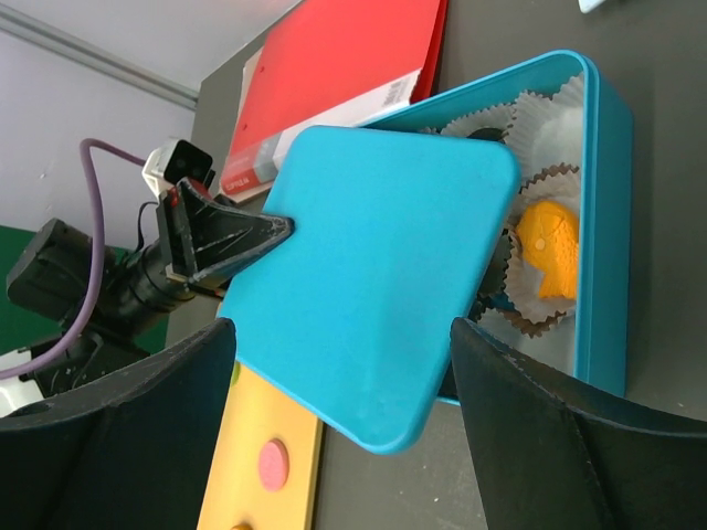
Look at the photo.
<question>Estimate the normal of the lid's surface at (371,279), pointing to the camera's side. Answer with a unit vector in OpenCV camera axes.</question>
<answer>x=-0.54, y=-0.32, z=-0.78</answer>
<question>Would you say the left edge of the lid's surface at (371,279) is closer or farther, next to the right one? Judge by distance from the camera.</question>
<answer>farther</answer>
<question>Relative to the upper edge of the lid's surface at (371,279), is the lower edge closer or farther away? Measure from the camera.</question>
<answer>closer</answer>
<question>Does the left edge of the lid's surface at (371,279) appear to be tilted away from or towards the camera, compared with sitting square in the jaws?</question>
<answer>away</answer>
